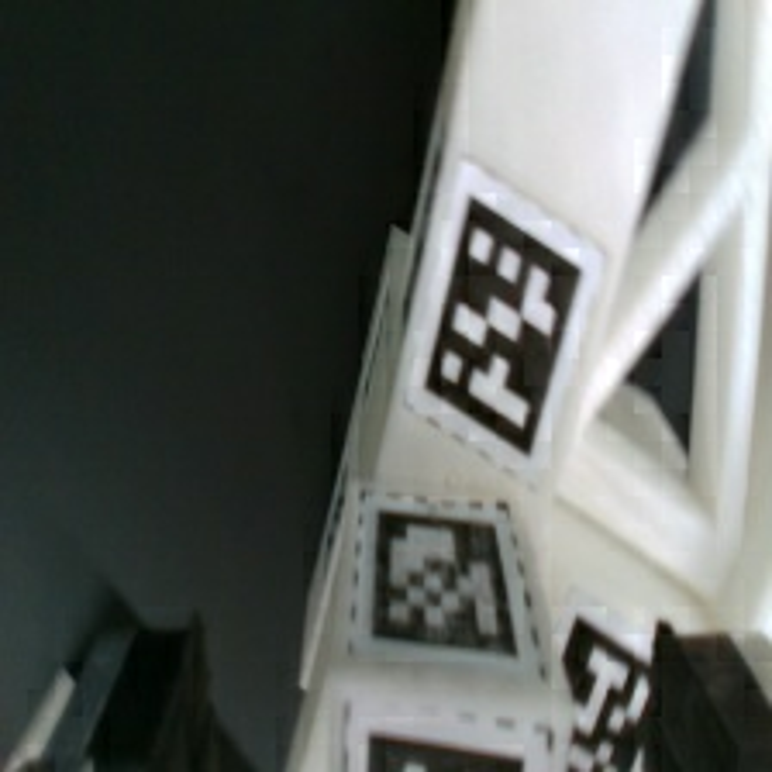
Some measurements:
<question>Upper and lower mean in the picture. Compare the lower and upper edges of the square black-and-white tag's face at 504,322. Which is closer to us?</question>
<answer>the upper edge</answer>
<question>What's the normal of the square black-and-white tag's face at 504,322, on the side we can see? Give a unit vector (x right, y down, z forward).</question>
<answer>[-0.04, 0.36, -0.93]</answer>
